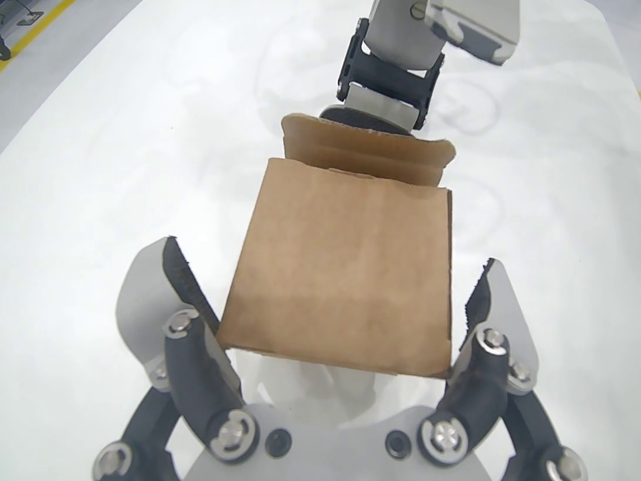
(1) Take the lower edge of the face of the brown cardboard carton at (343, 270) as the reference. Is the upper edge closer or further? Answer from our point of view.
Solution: further
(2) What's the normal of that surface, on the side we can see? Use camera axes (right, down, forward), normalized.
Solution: x=0.03, y=-0.41, z=-0.91
